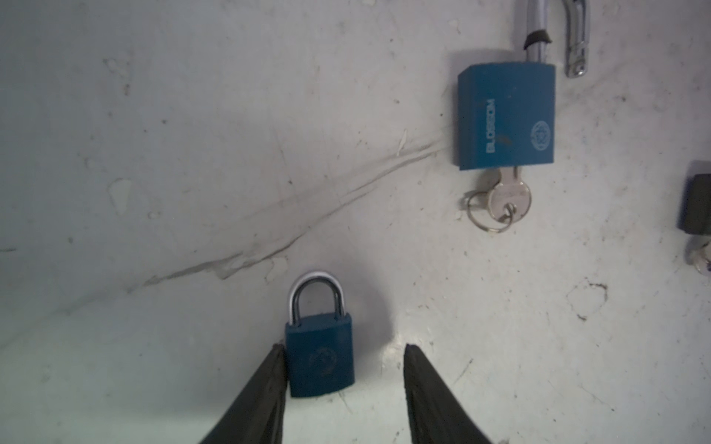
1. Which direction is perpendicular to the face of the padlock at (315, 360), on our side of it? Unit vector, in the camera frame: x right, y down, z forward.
[0.18, 0.03, -0.98]
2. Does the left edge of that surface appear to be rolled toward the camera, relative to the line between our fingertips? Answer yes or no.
Yes
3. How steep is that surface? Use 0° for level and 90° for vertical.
5°
